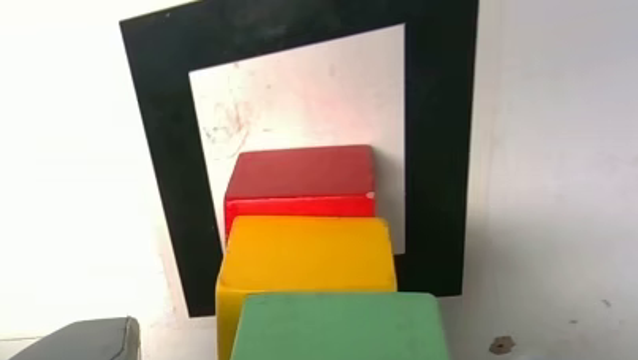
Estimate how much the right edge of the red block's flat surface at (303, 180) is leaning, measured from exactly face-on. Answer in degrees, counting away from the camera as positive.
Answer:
-4
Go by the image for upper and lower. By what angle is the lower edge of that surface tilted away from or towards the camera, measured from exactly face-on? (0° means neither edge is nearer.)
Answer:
towards by 69°
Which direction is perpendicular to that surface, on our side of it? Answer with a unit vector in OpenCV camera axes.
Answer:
[-0.02, -0.93, -0.36]
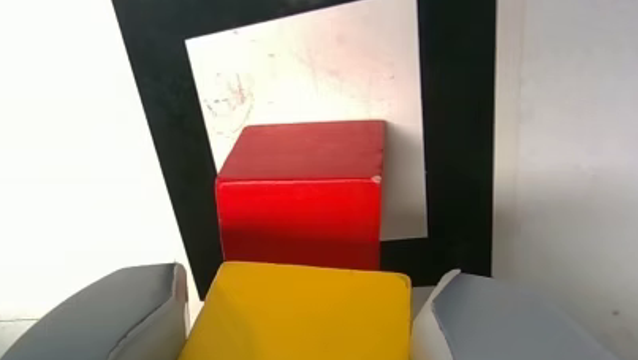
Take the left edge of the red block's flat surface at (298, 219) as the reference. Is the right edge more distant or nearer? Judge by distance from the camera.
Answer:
nearer
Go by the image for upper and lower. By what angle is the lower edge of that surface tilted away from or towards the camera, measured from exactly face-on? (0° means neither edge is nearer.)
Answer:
away by 28°
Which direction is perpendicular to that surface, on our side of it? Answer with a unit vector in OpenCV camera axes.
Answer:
[-0.11, 0.41, -0.91]
